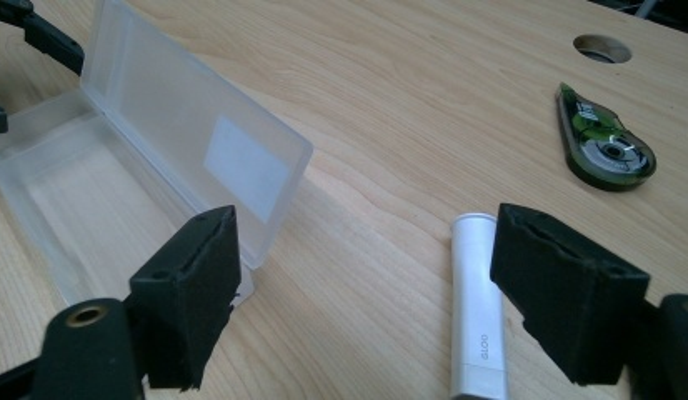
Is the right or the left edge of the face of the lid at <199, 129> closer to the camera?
Right.

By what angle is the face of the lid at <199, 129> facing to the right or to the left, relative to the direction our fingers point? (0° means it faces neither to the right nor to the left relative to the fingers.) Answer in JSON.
{"direction": "left", "degrees": 35}

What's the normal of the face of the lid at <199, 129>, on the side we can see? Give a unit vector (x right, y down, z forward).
(-0.55, 0.13, -0.83)

